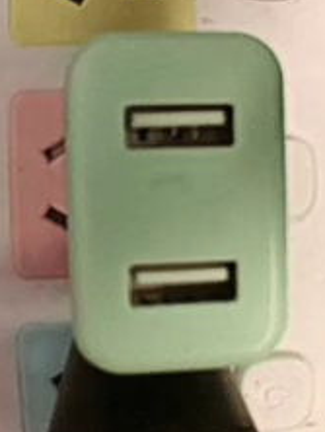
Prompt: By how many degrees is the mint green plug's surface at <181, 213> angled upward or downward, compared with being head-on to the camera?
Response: 7° down

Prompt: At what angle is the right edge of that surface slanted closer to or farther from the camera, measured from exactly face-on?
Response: 8° farther

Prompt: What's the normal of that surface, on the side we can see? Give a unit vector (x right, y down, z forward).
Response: [0.10, 0.12, -0.99]

